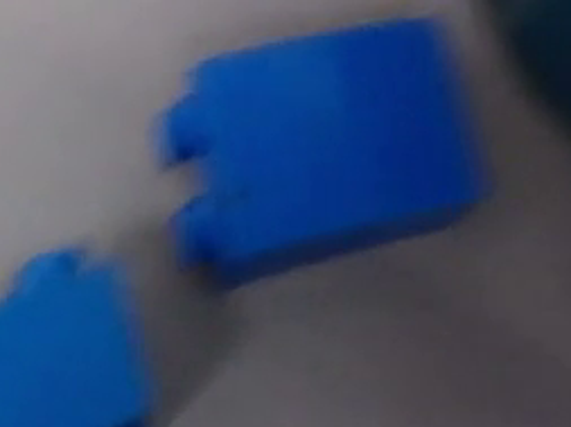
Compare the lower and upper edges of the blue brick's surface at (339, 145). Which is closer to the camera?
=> lower
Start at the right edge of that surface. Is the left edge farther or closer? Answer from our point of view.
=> closer
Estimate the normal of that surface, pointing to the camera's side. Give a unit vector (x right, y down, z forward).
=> (0.17, -0.35, -0.92)
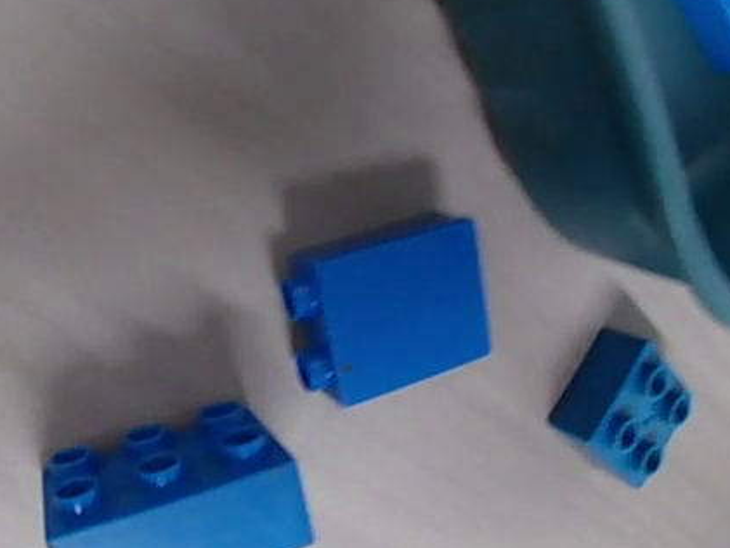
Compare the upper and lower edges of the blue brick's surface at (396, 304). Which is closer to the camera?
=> upper
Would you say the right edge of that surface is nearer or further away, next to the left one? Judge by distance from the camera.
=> further away
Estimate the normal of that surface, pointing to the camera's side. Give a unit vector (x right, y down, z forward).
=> (0.43, 0.11, -0.90)
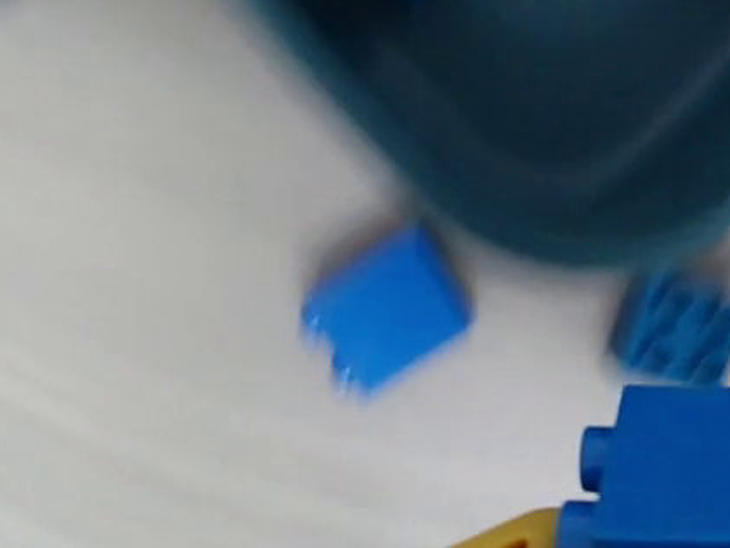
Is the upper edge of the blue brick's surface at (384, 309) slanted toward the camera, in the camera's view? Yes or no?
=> yes
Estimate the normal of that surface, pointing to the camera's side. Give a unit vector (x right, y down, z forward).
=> (-0.07, 0.13, -0.99)
